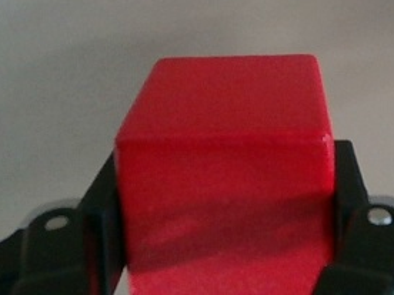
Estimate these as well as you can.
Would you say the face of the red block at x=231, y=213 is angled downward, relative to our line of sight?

Yep

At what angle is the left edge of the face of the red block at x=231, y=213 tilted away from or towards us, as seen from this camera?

Away from us by 7 degrees

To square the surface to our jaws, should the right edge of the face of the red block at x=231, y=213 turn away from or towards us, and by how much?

Turn it away from us by 2 degrees

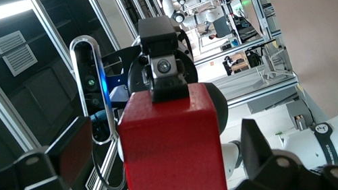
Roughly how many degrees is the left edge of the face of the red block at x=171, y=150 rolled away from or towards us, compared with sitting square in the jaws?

Towards us by 2 degrees

